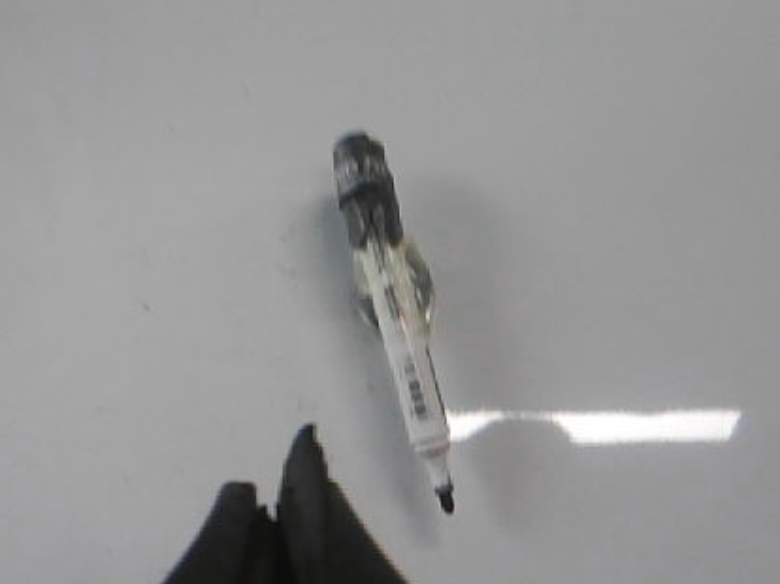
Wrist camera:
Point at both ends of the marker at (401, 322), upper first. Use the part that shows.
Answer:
(350, 134) and (453, 511)
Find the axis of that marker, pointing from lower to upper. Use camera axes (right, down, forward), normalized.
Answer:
x=-0.26, y=-0.96, z=0.12
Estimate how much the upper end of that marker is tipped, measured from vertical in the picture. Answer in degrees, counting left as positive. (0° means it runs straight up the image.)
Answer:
15
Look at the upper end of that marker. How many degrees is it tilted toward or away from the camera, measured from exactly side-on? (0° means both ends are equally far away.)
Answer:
away by 5 deg
